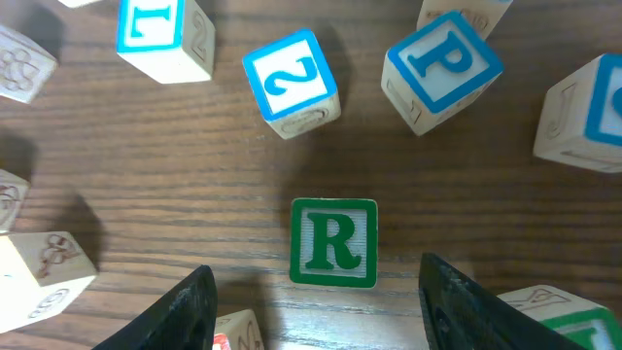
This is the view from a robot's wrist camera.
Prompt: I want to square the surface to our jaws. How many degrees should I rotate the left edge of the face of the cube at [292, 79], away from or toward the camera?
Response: Turn it 7 degrees toward the camera.

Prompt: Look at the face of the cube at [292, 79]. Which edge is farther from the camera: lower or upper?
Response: The upper edge.

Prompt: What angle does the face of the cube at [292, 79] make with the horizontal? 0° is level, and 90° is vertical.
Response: 1 degree.

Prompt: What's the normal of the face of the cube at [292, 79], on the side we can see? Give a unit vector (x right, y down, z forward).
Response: (-0.13, -0.12, -0.98)

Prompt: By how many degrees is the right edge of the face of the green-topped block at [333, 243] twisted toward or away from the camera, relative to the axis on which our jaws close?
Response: 9 degrees toward the camera.

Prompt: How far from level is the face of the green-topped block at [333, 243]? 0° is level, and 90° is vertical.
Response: 1 degree.

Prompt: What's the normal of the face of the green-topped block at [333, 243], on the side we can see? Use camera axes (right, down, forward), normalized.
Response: (-0.15, -0.15, -0.98)

